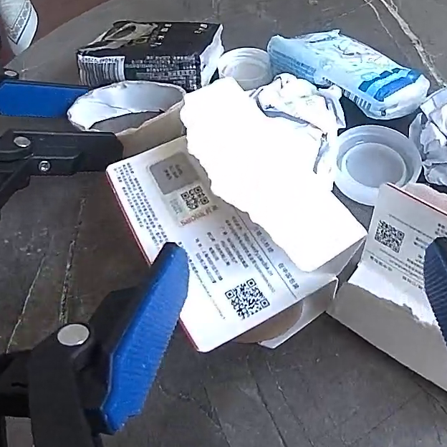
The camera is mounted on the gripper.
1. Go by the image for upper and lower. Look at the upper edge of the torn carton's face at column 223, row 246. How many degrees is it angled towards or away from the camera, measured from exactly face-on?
26° away
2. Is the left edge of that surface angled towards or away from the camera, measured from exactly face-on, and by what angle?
2° away
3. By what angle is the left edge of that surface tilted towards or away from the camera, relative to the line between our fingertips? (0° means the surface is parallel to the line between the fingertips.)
7° towards
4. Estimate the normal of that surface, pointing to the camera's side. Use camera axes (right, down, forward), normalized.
x=-0.03, y=-0.48, z=-0.88
